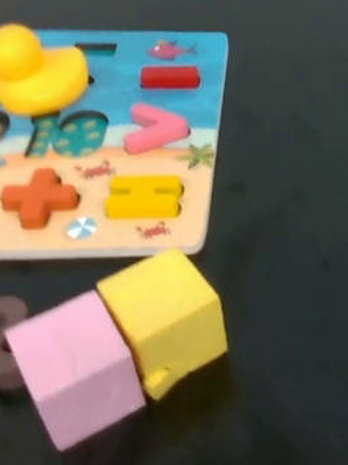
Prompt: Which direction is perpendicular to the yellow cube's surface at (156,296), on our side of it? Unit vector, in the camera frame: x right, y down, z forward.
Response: x=-0.08, y=-0.66, z=-0.75

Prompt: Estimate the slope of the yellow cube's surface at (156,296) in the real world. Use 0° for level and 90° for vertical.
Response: 2 degrees.

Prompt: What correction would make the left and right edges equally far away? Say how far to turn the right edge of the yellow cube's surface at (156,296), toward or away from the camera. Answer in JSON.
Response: {"turn": "away", "degrees": 7}

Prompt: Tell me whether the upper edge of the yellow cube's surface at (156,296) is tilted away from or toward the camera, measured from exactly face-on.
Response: Away.

